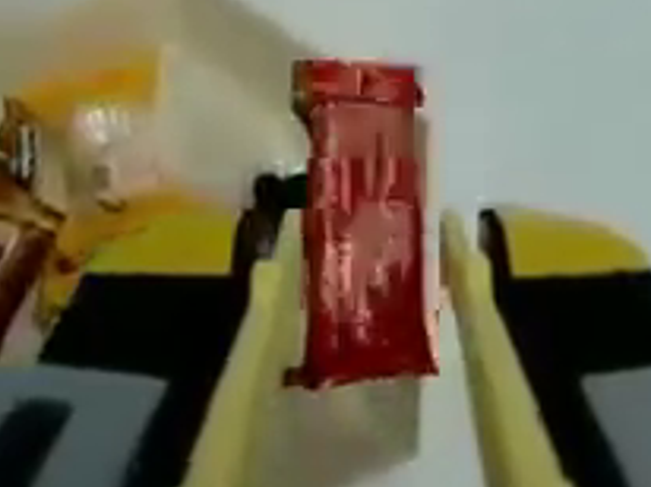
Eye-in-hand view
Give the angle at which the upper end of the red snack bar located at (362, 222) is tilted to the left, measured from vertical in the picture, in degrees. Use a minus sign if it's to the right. 3
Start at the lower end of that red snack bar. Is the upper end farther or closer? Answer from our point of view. Farther.
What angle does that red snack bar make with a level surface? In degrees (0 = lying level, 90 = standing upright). 4 degrees.
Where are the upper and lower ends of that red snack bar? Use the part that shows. (354, 58) and (371, 384)
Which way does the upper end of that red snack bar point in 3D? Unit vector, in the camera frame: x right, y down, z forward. [-0.01, -0.95, 0.32]
